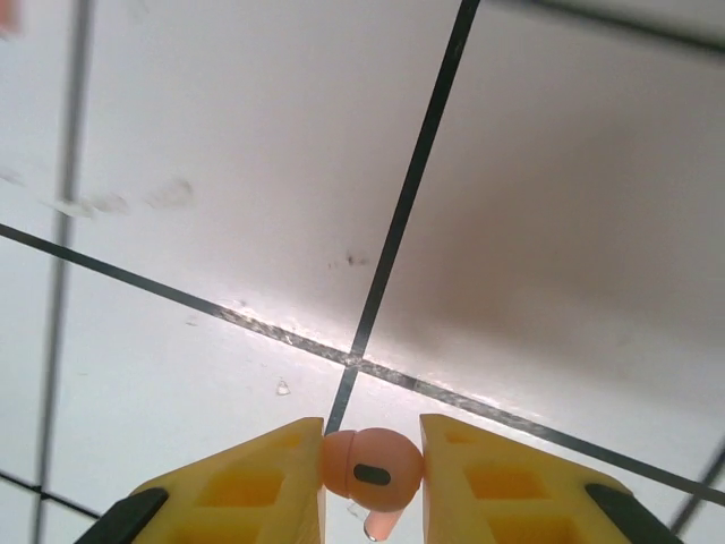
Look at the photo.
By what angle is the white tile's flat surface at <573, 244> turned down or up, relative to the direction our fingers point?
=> 12° up
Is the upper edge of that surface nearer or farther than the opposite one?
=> Nearer
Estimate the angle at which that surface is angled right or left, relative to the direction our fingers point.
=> 11° left
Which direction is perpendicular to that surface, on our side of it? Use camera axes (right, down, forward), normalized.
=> (-0.20, 0.24, -0.95)
